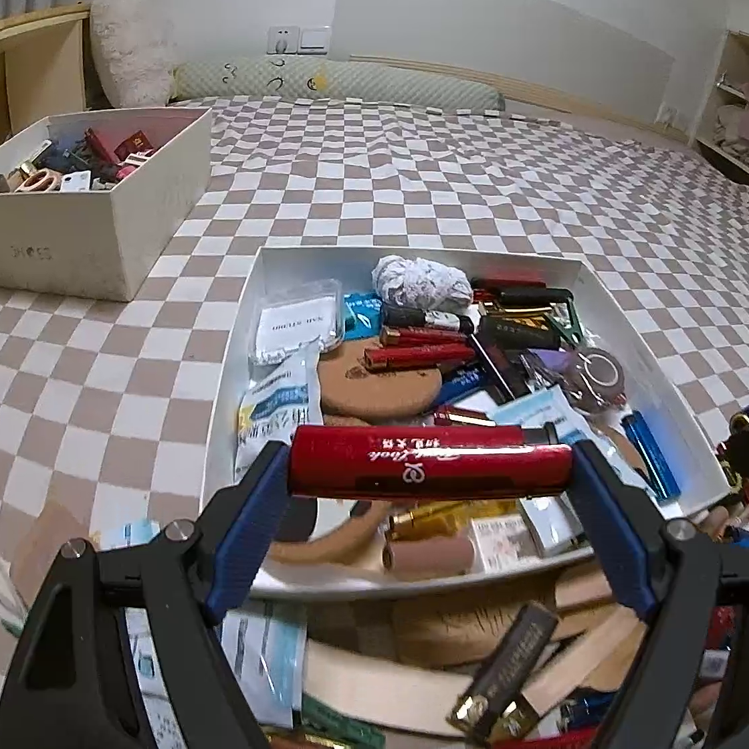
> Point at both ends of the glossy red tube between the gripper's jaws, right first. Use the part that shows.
column 571, row 457 and column 289, row 460
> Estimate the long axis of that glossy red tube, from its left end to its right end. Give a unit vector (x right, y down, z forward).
x=0.99, y=0.00, z=-0.11
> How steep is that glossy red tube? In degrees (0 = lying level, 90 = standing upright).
9°
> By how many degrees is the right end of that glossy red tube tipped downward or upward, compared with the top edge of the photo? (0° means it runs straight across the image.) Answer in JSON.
{"direction": "up", "degrees": 1}
